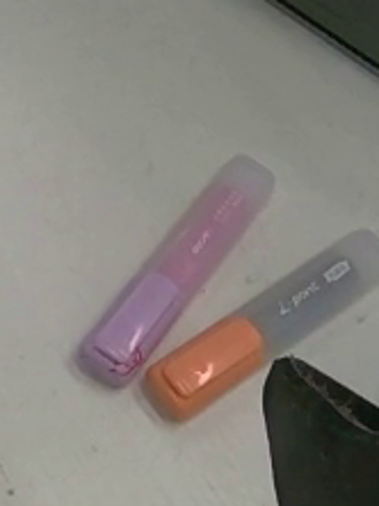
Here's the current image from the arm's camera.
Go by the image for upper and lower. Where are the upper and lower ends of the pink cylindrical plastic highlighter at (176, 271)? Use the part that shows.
(258, 162) and (96, 378)
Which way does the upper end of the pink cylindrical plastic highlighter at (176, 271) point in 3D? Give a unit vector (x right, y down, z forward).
(0.50, -0.67, 0.55)
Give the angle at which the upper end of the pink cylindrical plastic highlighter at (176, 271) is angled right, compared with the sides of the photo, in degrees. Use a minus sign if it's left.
37
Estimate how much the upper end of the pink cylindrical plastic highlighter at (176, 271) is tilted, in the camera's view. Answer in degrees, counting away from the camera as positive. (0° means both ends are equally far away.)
33
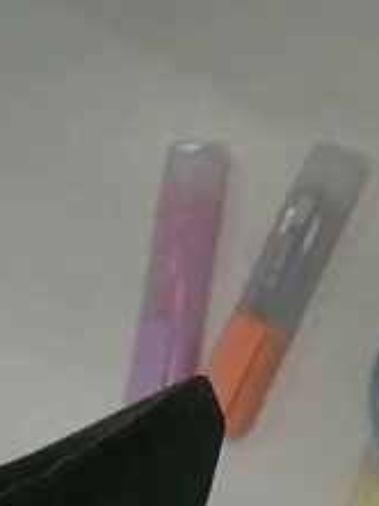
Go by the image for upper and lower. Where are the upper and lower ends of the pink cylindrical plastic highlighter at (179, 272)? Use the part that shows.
(200, 140) and (158, 404)
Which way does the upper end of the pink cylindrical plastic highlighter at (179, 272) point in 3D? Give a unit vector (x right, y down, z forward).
(0.15, -0.97, 0.21)
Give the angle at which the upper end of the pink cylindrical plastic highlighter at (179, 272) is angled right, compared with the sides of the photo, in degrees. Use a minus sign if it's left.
9
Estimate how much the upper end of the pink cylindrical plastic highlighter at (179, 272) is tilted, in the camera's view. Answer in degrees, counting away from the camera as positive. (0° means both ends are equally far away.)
11
